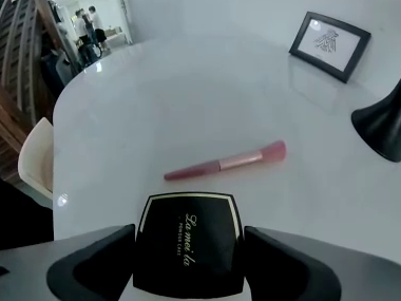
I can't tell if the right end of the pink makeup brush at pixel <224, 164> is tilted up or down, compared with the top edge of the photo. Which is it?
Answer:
Up.
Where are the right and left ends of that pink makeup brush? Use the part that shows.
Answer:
<286, 149> and <163, 178>
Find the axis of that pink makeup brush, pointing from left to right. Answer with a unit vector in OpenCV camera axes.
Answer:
x=0.97, y=-0.22, z=0.05
